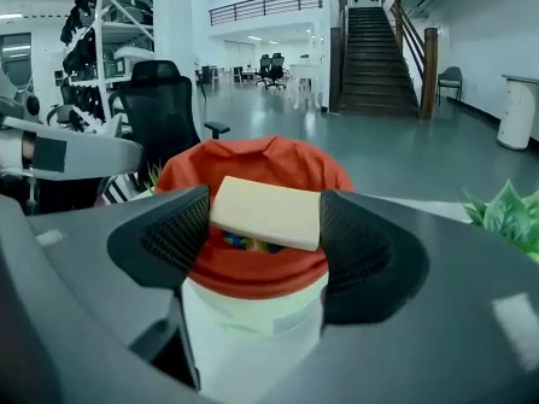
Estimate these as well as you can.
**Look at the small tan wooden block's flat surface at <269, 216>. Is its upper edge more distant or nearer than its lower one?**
more distant

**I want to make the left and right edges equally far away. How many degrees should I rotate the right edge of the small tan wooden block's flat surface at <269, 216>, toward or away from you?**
turn it away from me by 2 degrees

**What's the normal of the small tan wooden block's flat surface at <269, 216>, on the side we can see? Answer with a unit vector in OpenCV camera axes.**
[-0.04, -0.22, -0.97]

